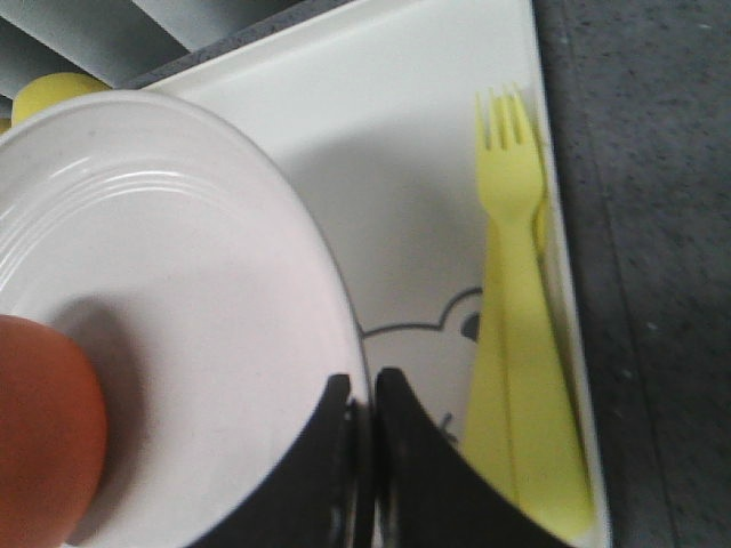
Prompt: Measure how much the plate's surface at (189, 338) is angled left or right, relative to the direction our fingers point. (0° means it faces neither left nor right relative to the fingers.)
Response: Left by 24°.

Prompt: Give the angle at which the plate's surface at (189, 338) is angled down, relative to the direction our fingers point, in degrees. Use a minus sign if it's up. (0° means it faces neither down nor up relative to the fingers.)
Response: -30

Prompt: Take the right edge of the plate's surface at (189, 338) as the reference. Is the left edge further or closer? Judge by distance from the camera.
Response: Further.

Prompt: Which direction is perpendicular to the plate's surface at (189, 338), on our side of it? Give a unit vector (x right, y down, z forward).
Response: [-0.37, -0.12, -0.92]

